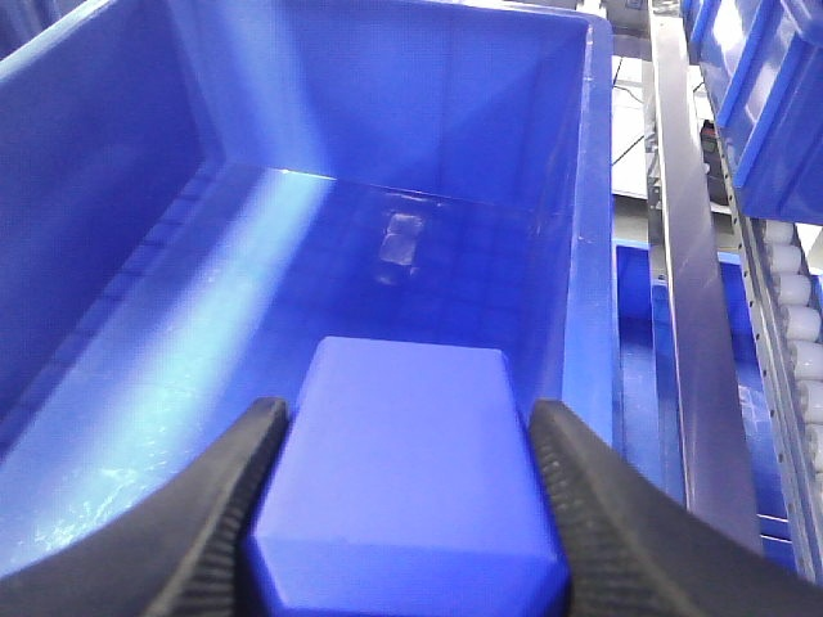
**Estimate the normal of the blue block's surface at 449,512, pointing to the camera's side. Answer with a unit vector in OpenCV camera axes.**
(0.01, -0.90, -0.43)

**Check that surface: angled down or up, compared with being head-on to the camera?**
Up.

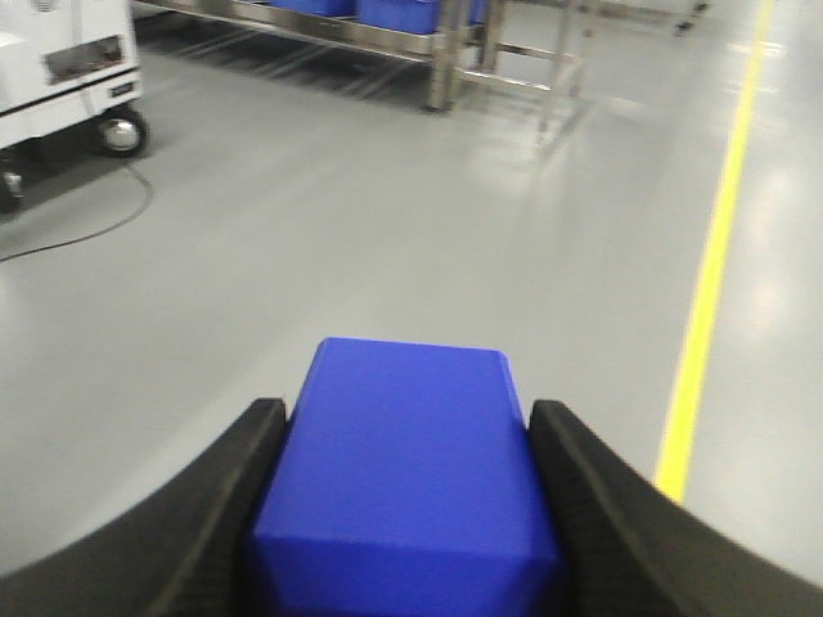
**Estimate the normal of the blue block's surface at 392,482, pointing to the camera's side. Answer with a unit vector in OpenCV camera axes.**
(0.02, -0.95, -0.32)

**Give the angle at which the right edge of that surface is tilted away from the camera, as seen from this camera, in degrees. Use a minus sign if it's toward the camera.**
1

